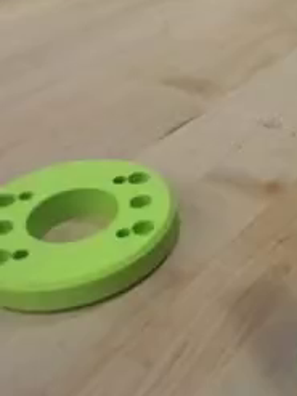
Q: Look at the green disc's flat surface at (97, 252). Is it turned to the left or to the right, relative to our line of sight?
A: Left
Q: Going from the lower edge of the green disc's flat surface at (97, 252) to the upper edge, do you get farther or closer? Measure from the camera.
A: Farther
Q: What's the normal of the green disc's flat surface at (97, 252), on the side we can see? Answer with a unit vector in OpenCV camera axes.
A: x=-0.16, y=-0.72, z=-0.68
